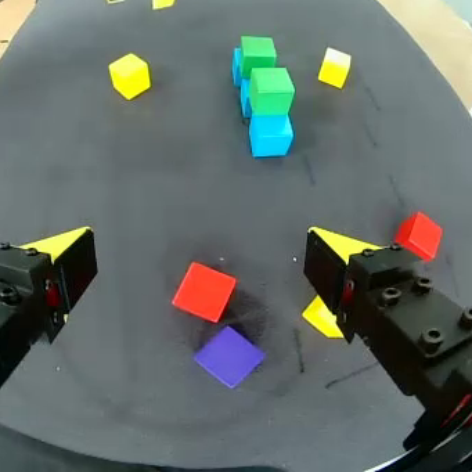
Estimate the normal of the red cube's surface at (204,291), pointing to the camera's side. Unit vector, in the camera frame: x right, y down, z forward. [0.09, -0.30, -0.95]
